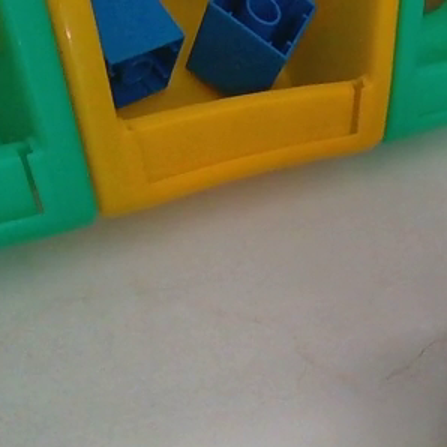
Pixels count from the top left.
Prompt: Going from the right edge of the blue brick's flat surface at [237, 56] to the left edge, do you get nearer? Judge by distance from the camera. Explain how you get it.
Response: Normal (right, down, forward): (-0.43, 0.78, -0.46)
Result: No.

